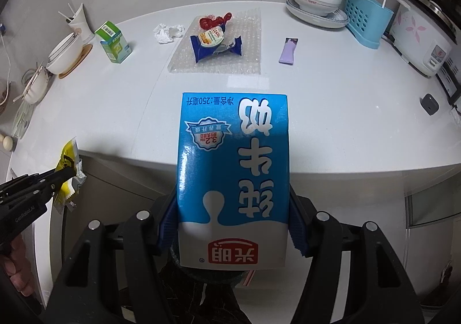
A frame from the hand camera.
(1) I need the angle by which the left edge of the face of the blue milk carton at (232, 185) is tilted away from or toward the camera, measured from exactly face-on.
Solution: Away by 1°.
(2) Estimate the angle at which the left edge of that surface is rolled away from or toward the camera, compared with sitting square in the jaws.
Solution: 0°.
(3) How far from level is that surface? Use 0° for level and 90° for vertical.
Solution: 17°.
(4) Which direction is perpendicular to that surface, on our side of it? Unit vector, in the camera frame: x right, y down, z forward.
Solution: x=-0.03, y=-0.05, z=-1.00
